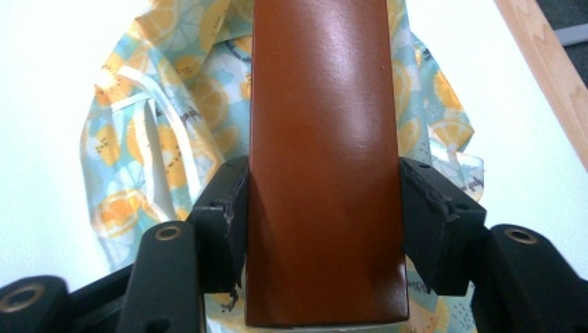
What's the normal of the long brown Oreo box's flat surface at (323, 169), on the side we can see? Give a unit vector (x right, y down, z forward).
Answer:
(0.04, -0.23, -0.97)
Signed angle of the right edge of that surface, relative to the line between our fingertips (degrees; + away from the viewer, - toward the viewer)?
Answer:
2
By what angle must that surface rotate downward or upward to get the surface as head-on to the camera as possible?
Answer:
Turn it 13 degrees down
